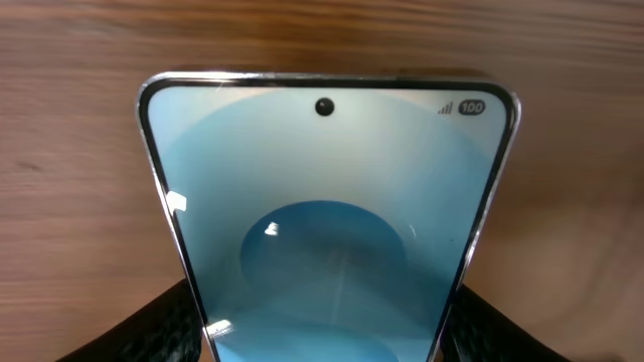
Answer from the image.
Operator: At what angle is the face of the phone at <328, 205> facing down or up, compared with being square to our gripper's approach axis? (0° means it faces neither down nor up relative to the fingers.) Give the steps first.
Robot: Normal (right, down, forward): [-0.02, 0.49, -0.87]
Fingers: [0.00, -0.44, 0.90]
Result: down by 3 degrees
